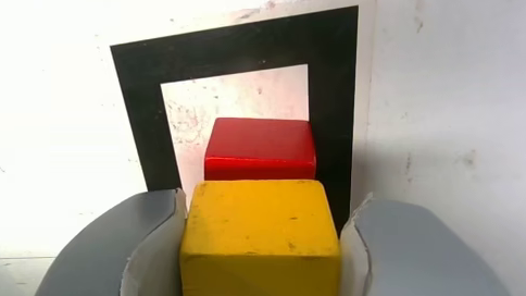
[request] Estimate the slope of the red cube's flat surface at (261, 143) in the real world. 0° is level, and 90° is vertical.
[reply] 89 degrees
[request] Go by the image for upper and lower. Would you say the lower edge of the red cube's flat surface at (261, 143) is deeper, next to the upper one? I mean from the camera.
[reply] No
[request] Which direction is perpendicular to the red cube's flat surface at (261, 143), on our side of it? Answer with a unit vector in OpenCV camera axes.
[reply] [0.06, -0.91, -0.41]
